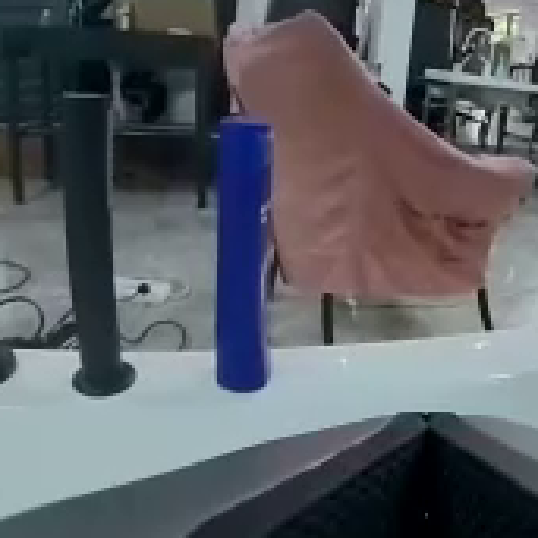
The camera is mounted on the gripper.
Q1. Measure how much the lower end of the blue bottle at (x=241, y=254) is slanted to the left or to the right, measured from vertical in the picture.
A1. to the left by 1°

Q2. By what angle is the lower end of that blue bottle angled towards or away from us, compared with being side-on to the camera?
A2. away from us by 24°

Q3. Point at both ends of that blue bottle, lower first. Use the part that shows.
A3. (x=243, y=392) and (x=246, y=120)

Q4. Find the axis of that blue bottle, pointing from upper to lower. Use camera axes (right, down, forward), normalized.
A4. [-0.02, 0.91, 0.40]

